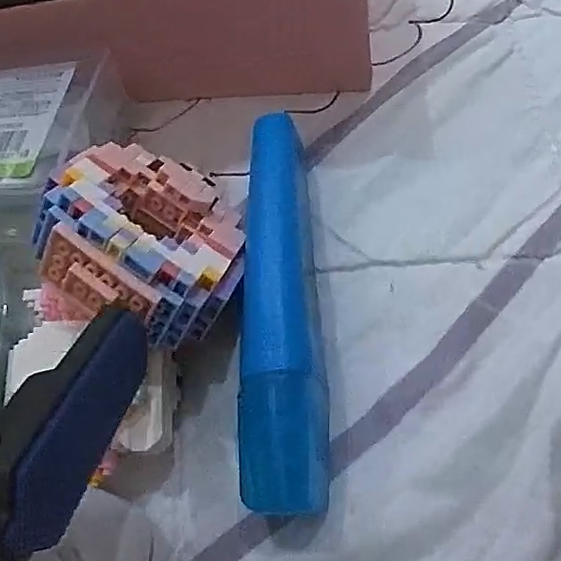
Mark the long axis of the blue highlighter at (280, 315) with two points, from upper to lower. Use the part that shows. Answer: (276, 113) and (292, 516)
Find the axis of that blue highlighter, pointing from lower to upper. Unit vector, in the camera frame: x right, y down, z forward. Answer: x=-0.02, y=-0.90, z=0.43
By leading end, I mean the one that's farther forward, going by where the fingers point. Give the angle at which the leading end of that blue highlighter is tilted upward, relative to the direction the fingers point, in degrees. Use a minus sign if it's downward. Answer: 38
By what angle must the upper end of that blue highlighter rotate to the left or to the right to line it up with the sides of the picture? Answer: turn it 2° right
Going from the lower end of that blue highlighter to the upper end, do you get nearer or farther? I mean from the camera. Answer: farther
